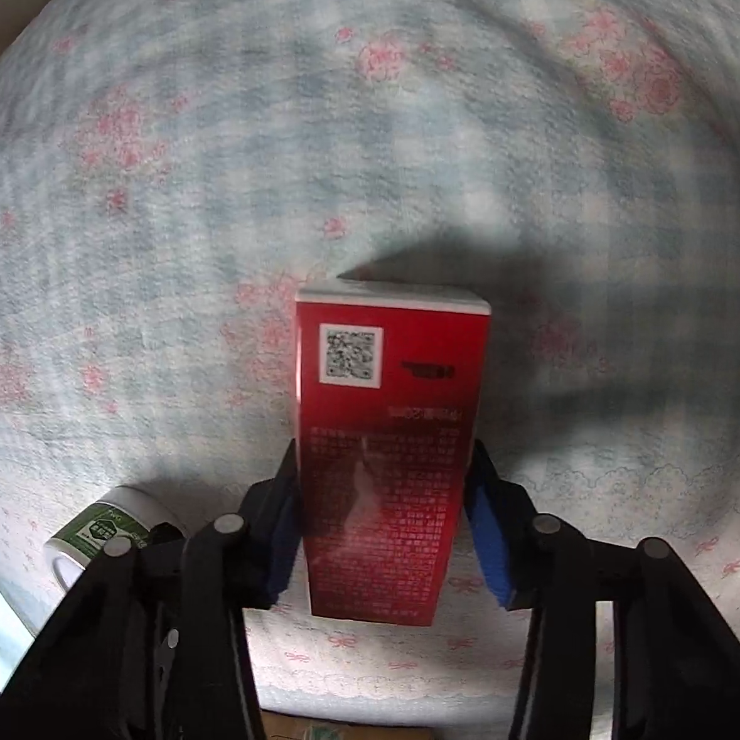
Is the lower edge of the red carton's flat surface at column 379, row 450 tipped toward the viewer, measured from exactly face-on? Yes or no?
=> No
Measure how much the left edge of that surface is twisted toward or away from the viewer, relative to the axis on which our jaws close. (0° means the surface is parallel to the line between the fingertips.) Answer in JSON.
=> {"direction": "away", "degrees": 4}
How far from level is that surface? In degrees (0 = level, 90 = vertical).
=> 4°
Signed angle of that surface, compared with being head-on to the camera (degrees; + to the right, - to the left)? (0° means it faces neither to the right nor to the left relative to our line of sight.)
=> -5
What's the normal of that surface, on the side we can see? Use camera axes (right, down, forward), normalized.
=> (-0.10, 0.29, -0.95)
